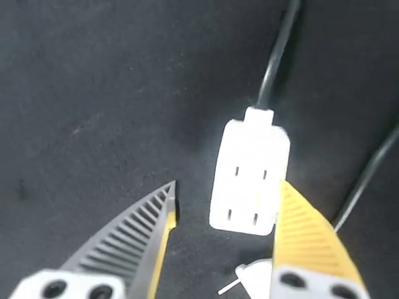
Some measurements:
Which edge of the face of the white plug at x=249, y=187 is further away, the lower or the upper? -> the lower edge
